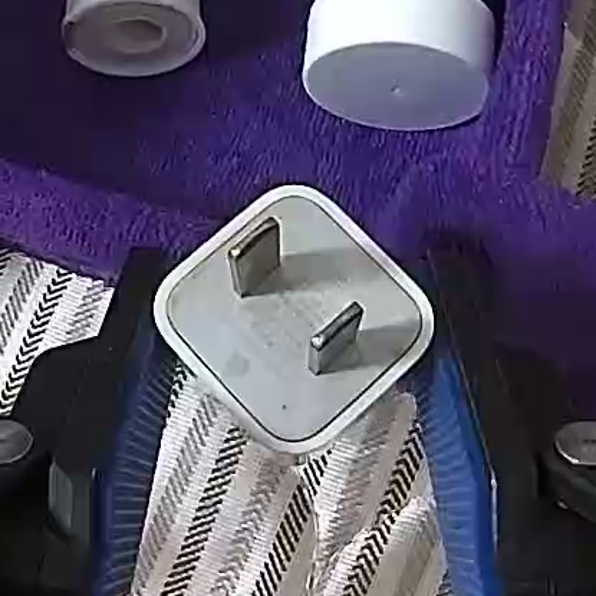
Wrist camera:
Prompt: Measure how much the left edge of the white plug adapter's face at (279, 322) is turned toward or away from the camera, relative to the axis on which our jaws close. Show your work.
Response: Normal (right, down, forward): [-0.02, -0.15, -0.99]
Line between the fingertips: [1.00, 0.00, 0.01]
Result: 2° away

